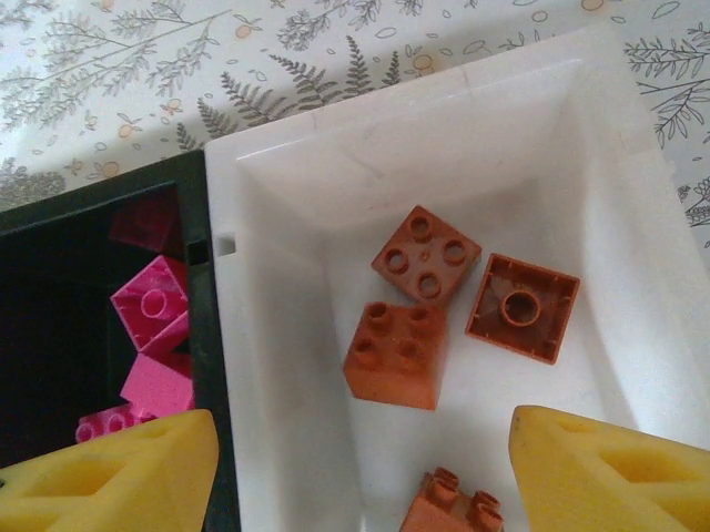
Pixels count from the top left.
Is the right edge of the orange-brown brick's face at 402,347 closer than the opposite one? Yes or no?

yes

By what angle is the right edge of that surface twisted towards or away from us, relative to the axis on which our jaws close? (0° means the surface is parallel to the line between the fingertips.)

15 degrees towards us

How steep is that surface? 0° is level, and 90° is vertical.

6 degrees

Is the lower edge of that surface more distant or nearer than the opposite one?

nearer

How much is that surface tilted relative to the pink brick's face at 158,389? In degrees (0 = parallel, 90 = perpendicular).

9 degrees

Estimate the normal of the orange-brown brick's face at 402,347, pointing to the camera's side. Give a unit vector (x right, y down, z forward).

[-0.27, -0.31, -0.91]

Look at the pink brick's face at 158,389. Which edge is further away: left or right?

the left edge

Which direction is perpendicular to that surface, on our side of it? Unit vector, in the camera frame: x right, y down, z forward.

[-0.25, -0.16, -0.95]

